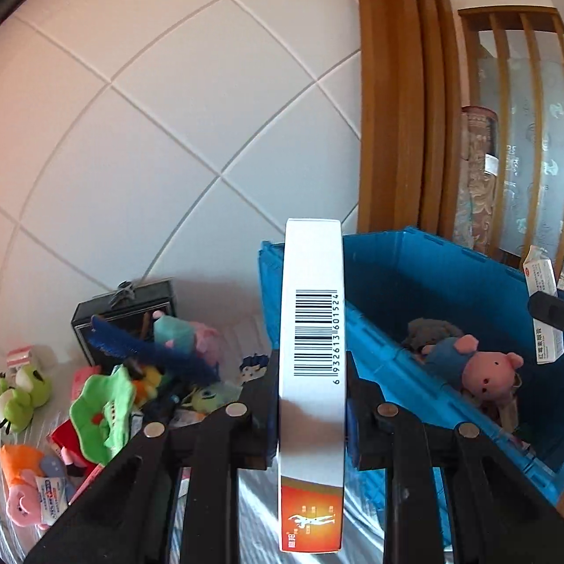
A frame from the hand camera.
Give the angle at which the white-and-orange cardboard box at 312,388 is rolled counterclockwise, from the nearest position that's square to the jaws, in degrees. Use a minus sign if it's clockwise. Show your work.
Ends: upper 313,219; lower 310,553
Axis, lower to upper (right, down, forward): [0.04, -0.93, 0.37]
Fingers: [0.08, -0.24, 0.97]
Result: -1
